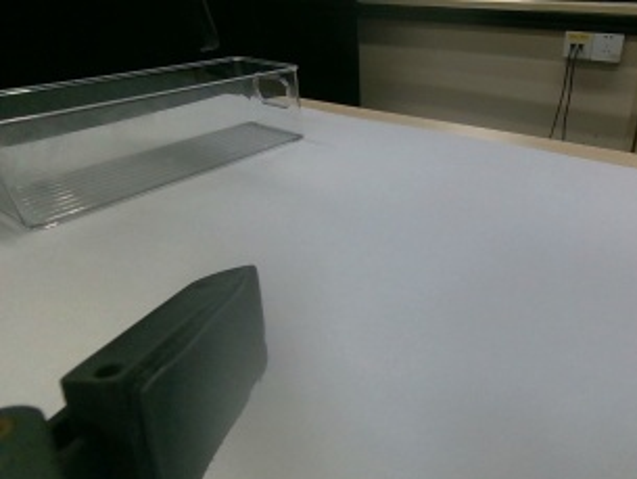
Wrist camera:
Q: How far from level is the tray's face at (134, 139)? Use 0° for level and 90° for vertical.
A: 88°
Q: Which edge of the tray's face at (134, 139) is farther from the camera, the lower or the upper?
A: lower
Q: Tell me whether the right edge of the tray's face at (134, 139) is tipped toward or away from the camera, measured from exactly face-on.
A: away
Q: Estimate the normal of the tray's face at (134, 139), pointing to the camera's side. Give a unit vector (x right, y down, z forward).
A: x=0.68, y=0.32, z=-0.66
